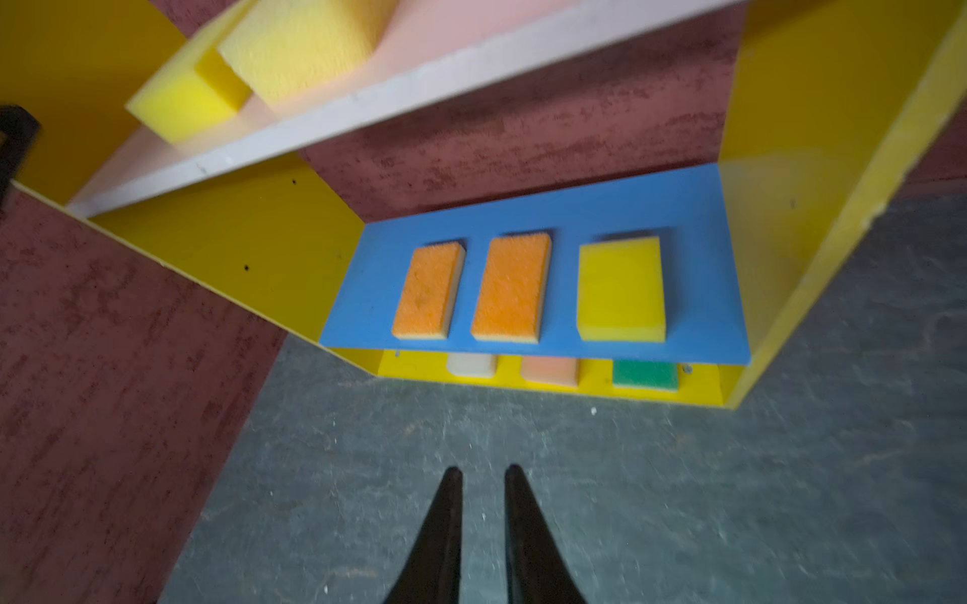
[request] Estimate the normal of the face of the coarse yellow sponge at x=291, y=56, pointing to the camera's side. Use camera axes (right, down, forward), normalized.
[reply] [-0.16, 0.88, -0.45]
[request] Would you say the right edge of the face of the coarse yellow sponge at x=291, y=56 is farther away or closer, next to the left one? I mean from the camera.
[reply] Closer.
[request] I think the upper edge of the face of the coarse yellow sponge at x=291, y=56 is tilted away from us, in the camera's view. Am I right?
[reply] Nope.
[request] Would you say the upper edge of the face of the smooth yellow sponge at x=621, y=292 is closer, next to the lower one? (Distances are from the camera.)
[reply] Nope.
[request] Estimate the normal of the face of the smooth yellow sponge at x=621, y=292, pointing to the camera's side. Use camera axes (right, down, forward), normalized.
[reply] [-0.40, -0.46, -0.79]
